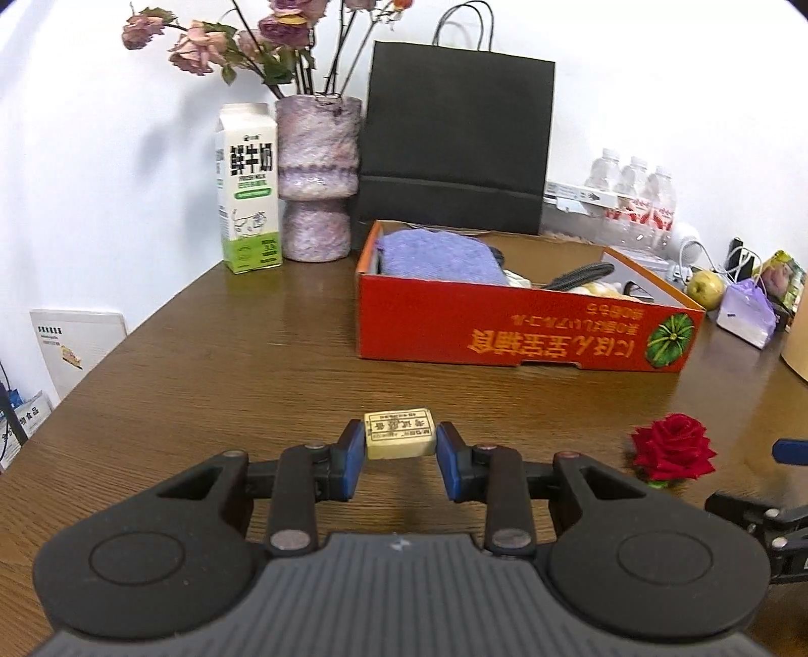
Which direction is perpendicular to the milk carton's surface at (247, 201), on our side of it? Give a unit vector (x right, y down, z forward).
(0.60, 0.38, -0.70)

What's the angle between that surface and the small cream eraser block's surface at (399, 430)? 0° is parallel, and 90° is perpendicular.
89°

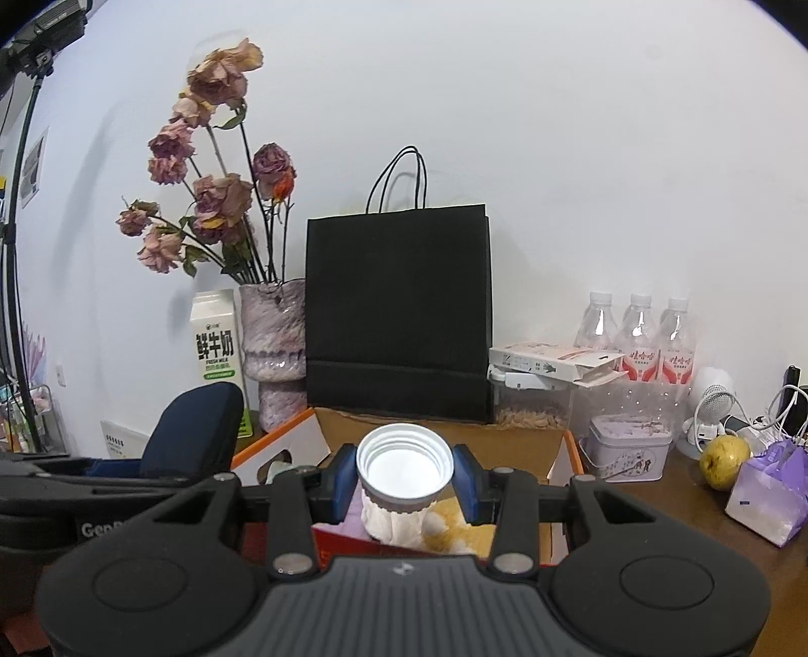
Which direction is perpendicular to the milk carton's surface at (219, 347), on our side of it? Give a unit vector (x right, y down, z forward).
(0.35, 0.10, -0.93)

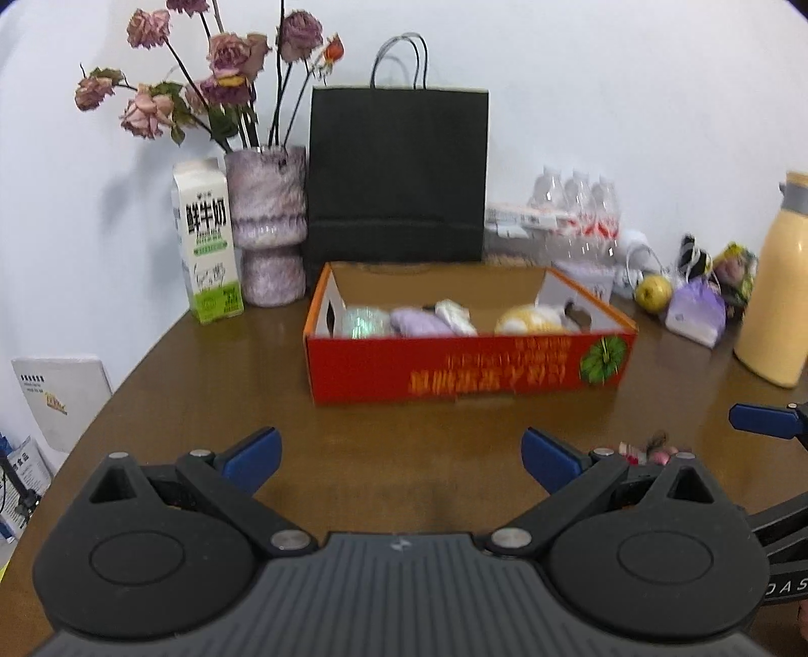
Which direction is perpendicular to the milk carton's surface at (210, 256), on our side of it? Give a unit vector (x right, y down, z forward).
(0.67, 0.31, -0.67)

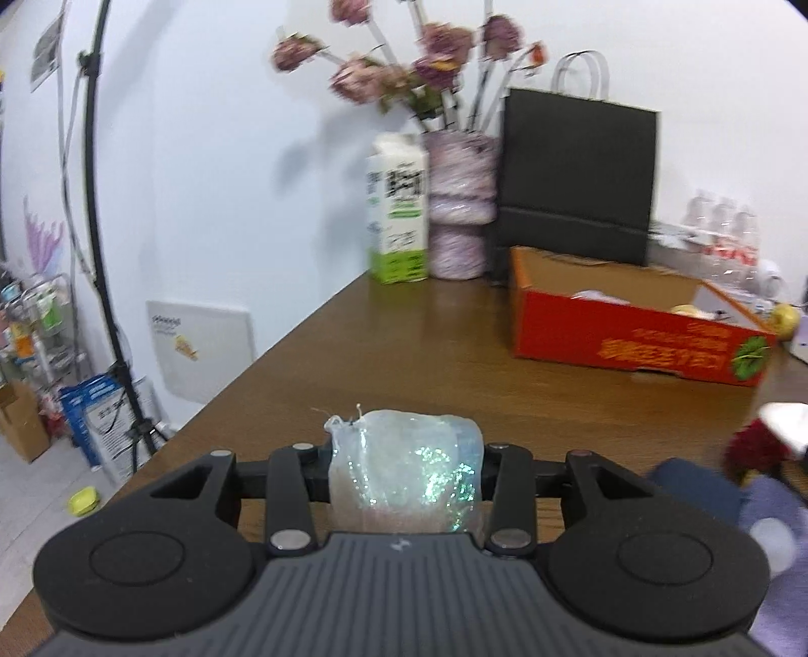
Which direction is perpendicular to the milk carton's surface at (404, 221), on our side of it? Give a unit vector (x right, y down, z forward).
(0.38, 0.36, -0.85)

